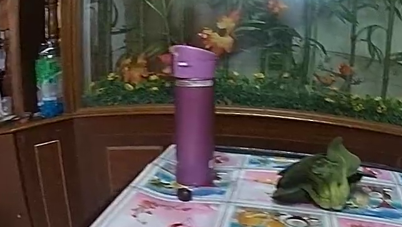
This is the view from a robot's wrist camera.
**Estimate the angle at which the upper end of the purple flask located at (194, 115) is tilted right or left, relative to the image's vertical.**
Right by 1°.

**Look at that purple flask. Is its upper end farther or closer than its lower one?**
Closer.

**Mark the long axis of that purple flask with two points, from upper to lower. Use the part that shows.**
(195, 44) and (193, 186)

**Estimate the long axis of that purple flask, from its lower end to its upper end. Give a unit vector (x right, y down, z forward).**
x=0.01, y=-0.98, z=-0.19

